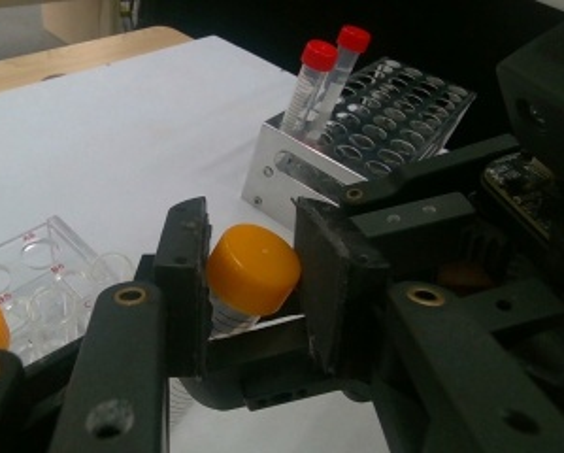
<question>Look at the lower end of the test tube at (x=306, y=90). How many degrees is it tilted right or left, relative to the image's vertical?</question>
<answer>19 deg left</answer>
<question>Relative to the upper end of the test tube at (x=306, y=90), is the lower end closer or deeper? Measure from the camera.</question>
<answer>Deeper</answer>
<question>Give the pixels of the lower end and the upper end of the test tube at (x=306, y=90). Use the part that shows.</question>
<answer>(x=291, y=136) and (x=323, y=41)</answer>
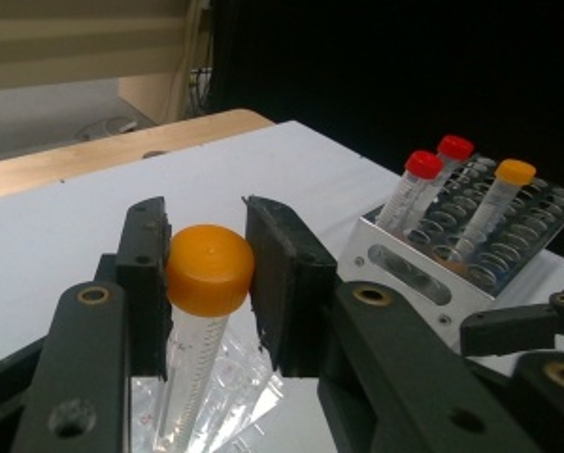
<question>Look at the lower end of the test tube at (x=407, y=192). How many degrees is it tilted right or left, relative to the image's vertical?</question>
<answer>33 deg left</answer>
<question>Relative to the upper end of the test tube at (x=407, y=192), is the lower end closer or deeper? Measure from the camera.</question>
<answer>Deeper</answer>
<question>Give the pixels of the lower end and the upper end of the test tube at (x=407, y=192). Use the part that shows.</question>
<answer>(x=383, y=229) and (x=432, y=153)</answer>
